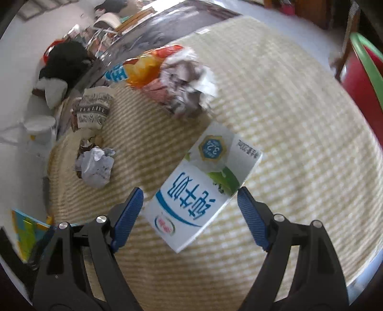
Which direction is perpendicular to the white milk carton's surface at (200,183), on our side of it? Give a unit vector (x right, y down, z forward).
[-0.39, -0.26, -0.88]

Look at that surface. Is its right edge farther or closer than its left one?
closer

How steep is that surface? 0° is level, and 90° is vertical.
2°

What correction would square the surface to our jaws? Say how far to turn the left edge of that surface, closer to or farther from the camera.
turn it closer to the camera by 24°

